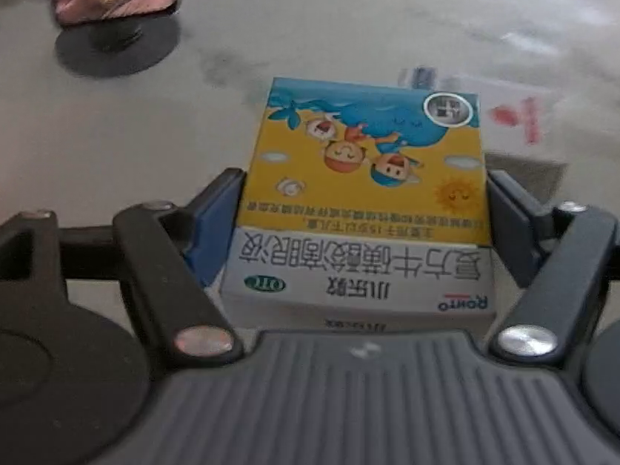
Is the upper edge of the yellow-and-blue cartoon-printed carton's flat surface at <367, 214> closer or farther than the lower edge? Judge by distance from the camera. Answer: Farther.
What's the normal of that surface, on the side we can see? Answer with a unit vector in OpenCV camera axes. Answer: x=-0.05, y=-0.47, z=-0.88
